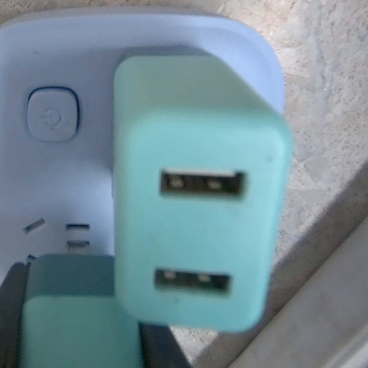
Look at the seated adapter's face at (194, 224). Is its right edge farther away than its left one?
Yes.

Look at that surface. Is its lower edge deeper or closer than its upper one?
Deeper.

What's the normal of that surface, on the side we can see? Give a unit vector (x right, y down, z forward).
(0.18, 0.54, -0.82)

